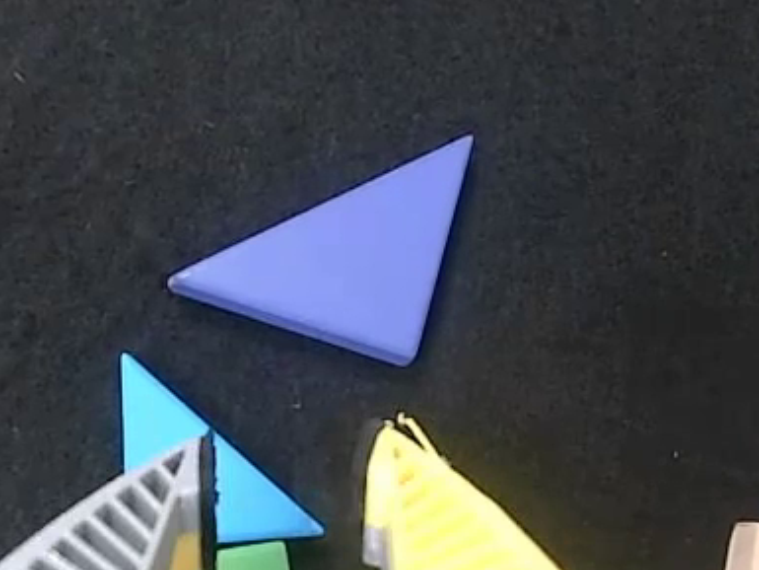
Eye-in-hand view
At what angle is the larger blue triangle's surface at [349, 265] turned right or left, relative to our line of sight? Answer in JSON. {"direction": "right", "degrees": 10}
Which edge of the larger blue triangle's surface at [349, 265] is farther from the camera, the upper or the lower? Upper.
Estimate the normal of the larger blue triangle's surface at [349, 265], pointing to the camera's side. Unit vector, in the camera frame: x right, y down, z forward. x=0.19, y=-0.28, z=-0.94
